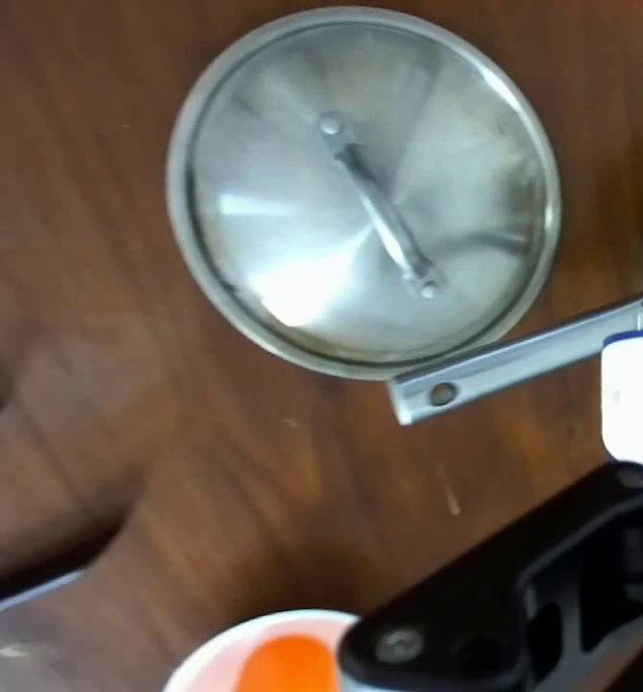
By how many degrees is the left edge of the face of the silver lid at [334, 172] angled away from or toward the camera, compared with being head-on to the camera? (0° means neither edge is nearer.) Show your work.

Normal (right, down, forward): [-0.02, 0.34, -0.94]
Result: 1 degree away

